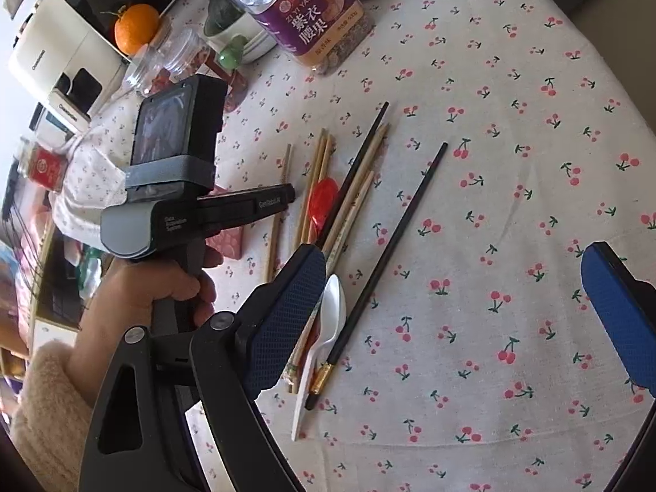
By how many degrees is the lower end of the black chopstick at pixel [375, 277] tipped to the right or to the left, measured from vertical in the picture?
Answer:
to the left by 28 deg
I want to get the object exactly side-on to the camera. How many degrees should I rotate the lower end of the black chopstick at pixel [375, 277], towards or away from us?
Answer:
turn it towards us by 9 deg
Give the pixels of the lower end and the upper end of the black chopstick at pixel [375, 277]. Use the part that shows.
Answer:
[306, 409] and [446, 142]
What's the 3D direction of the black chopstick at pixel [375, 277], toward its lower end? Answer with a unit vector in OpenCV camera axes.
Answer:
[-0.48, 0.87, 0.12]
